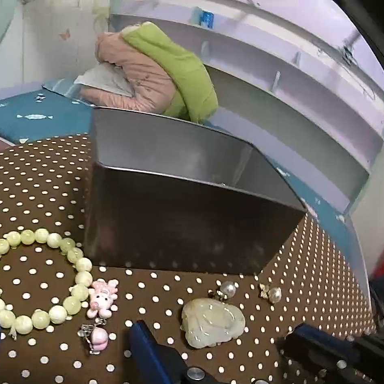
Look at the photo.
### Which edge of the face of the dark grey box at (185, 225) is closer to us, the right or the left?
the left edge

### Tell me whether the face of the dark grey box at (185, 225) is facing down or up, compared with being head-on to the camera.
down

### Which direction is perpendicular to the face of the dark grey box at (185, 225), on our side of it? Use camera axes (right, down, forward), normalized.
x=0.29, y=0.59, z=-0.75

